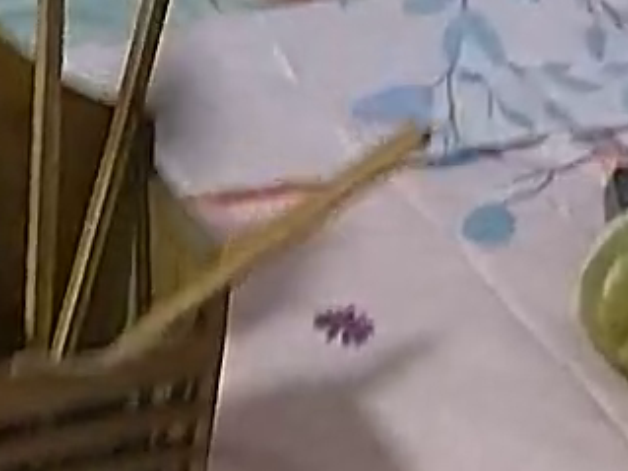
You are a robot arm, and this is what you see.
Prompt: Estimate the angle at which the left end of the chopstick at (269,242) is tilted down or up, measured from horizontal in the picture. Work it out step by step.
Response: Ends: left (107,353); right (427,128)
Result: Down by 35°

